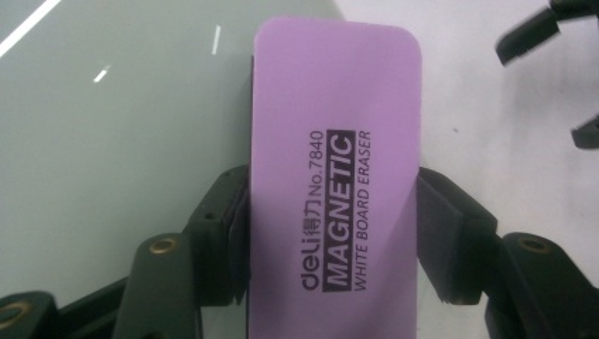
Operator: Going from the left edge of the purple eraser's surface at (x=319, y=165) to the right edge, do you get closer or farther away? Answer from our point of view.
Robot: Farther away
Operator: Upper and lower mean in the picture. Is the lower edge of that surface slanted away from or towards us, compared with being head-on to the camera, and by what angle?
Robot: 5 deg towards
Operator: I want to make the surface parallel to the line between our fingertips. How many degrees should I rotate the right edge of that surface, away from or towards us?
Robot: Turn it 8 deg towards us
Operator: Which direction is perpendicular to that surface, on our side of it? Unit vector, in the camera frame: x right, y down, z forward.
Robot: x=0.14, y=-0.07, z=-0.99
